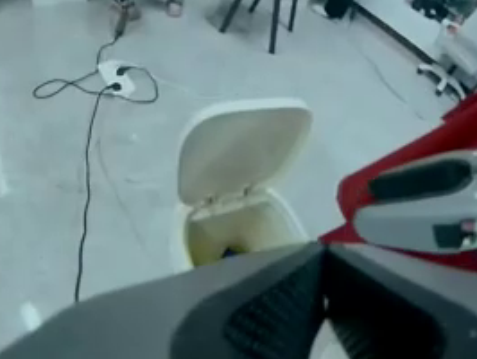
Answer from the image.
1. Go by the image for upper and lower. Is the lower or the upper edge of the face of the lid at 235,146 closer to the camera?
Upper.
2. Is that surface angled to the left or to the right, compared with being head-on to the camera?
Right.
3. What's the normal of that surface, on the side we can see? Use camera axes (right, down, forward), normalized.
[0.34, 0.86, -0.39]
